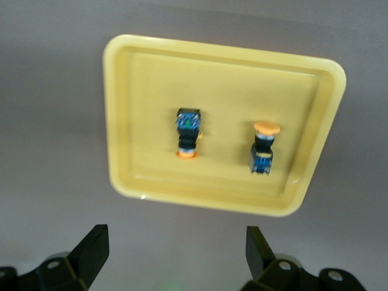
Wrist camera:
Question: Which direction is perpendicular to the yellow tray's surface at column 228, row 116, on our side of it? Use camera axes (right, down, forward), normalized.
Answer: [-0.07, 0.42, -0.91]

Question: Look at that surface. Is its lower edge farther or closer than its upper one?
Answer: farther

